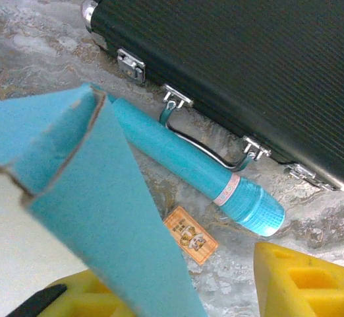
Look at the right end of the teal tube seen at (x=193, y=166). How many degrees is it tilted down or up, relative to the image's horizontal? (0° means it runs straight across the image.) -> Down by 35°.
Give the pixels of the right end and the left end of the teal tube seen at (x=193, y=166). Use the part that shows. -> (x=280, y=227) and (x=104, y=103)
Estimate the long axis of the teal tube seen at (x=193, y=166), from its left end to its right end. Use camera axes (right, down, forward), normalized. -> (0.82, 0.58, -0.05)
